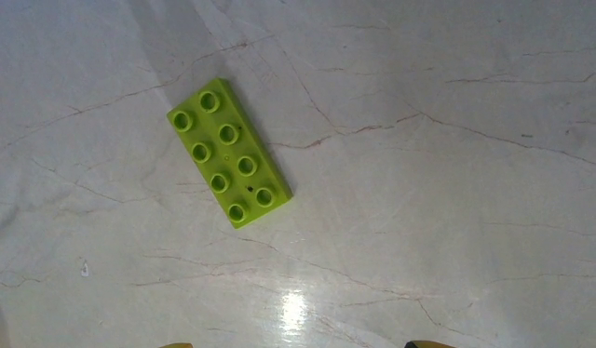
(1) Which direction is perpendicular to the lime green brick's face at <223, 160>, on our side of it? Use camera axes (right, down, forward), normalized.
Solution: (-0.18, 0.13, -0.97)
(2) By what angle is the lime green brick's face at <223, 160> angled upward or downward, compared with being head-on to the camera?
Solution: Down by 6 degrees
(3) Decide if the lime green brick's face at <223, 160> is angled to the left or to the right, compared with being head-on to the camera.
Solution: Left
